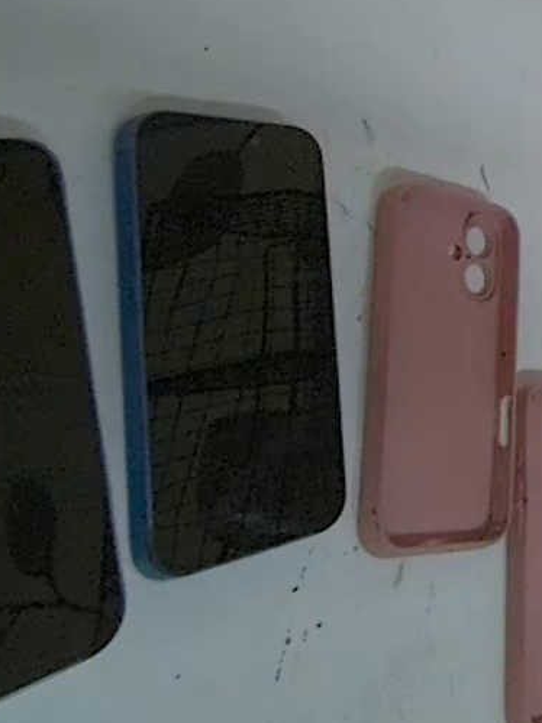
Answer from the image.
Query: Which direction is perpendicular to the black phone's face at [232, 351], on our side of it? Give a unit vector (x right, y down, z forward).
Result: (0.69, -0.14, -0.71)
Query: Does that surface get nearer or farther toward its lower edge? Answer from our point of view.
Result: nearer
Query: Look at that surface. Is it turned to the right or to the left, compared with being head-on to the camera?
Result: right
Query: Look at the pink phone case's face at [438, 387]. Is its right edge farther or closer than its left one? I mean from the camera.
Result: farther
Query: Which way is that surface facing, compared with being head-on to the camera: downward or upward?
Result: up
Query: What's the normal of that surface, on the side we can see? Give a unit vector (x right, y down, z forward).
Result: (0.68, -0.15, -0.71)
